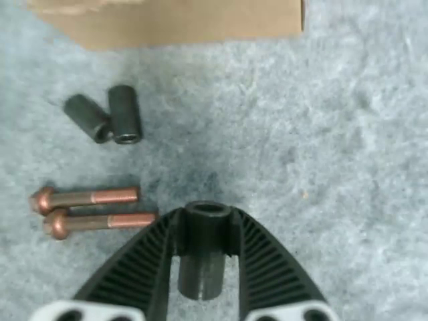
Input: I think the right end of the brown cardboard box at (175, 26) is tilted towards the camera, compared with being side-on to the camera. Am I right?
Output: yes
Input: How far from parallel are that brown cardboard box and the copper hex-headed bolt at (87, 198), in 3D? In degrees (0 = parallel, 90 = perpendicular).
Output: 9°
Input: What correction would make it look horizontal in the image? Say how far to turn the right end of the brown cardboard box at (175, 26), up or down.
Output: turn it 1° down
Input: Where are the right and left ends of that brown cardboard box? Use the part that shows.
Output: (303, 24) and (34, 28)
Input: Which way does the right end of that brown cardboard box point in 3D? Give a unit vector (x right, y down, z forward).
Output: [0.98, 0.06, -0.18]
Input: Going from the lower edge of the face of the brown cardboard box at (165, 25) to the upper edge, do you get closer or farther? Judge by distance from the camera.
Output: closer
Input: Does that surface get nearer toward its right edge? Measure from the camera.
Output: yes
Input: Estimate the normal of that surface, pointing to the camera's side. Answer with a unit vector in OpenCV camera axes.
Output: [-0.07, 0.99, -0.08]
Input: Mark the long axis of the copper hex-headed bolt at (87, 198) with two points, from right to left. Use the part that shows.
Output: (138, 194) and (29, 202)
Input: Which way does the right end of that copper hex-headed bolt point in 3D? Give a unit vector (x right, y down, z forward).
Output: [0.97, -0.09, -0.23]
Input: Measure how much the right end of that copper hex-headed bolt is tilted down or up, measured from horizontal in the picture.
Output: 4° up
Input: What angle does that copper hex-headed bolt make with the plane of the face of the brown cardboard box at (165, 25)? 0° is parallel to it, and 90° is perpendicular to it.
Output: 8°
